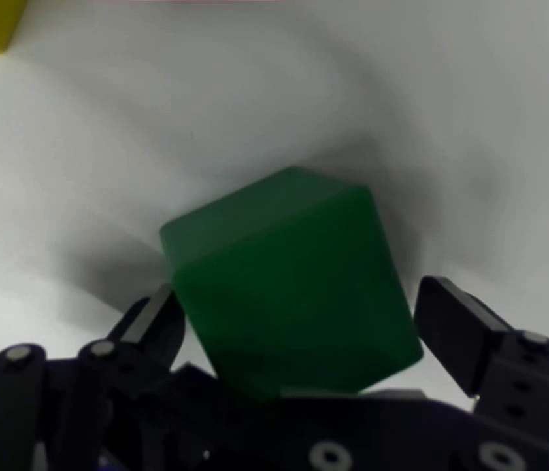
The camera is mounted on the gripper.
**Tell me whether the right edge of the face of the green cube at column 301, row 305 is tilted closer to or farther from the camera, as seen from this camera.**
farther from the camera

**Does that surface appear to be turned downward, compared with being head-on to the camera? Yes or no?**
yes

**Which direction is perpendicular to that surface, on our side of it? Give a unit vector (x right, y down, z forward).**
(0.29, 0.20, -0.94)

